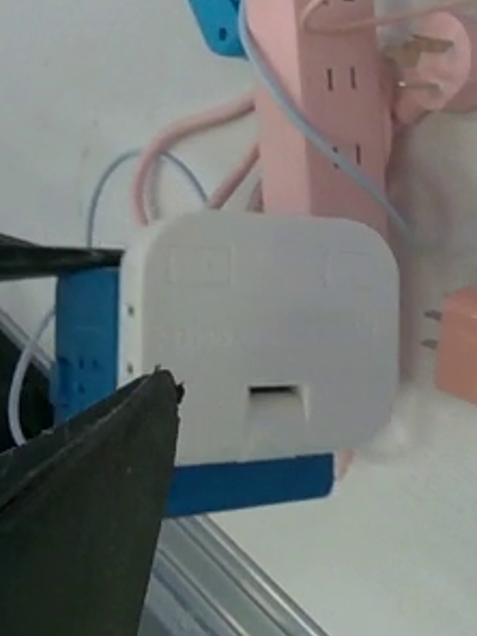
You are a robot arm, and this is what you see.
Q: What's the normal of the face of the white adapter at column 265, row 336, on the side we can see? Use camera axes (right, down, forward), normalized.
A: x=0.35, y=0.00, z=-0.94
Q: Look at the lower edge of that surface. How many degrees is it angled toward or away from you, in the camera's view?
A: away by 1°
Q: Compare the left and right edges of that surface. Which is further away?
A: right
